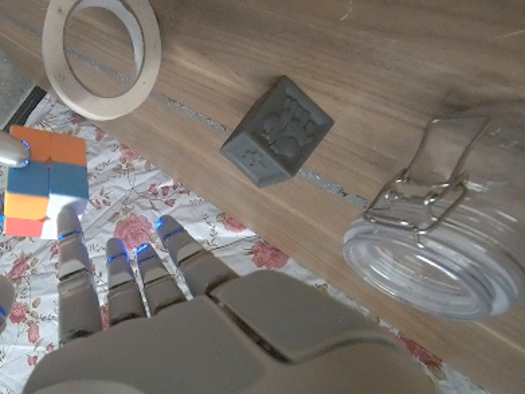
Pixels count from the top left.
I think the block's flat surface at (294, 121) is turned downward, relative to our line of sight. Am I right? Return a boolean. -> False
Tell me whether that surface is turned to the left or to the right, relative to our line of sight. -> Right
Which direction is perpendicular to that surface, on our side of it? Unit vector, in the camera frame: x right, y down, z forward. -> (0.43, -0.12, -0.90)
